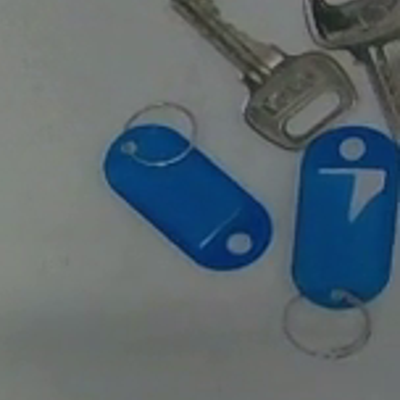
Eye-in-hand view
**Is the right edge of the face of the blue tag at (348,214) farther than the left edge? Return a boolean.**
true

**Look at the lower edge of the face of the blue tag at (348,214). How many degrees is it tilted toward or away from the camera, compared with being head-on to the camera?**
away by 5°

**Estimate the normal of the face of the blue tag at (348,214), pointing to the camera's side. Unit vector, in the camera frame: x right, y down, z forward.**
(0.19, 0.07, -0.98)

